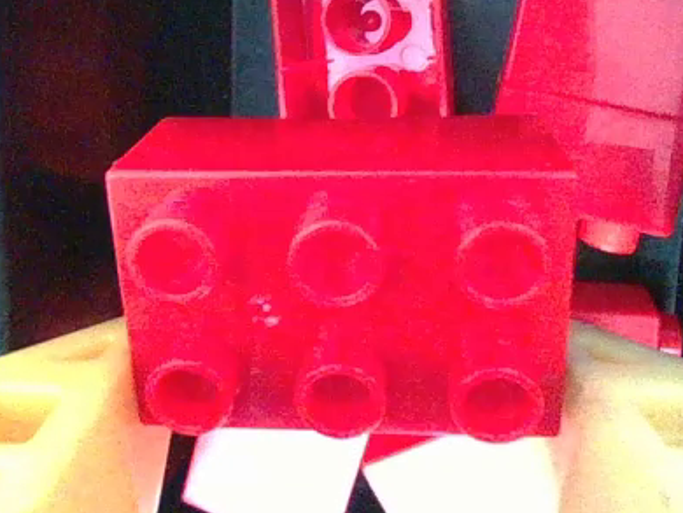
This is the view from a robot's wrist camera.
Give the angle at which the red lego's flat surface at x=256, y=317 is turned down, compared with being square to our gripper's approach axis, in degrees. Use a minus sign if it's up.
-11
